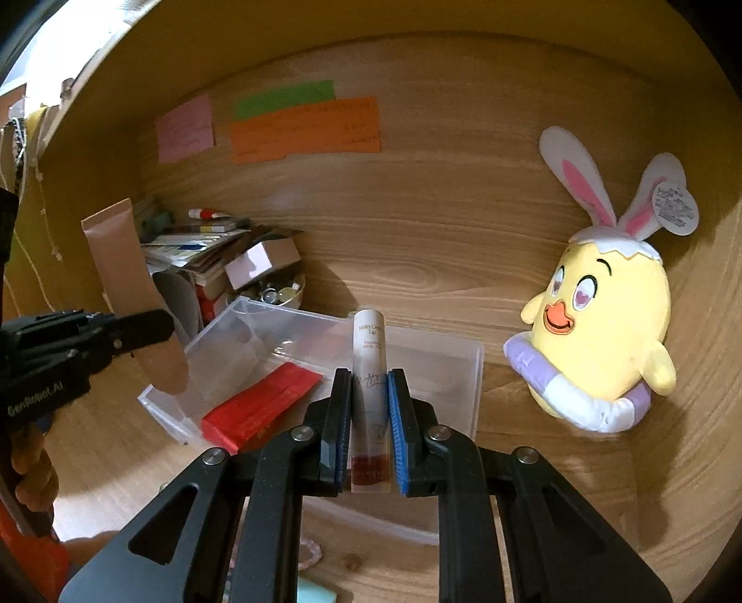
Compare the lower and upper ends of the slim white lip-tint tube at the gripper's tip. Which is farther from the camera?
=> Upper
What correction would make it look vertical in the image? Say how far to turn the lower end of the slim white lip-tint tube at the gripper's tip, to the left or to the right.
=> Turn it left by 1 degree
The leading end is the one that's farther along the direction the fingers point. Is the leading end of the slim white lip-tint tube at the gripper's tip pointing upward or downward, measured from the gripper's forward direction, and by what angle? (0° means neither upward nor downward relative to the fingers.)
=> Up by 37 degrees
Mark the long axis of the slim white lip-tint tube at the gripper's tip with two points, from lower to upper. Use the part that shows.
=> (372, 492) and (368, 309)
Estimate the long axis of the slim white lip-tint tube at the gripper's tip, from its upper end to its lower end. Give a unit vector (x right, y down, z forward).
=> x=0.02, y=0.77, z=-0.64
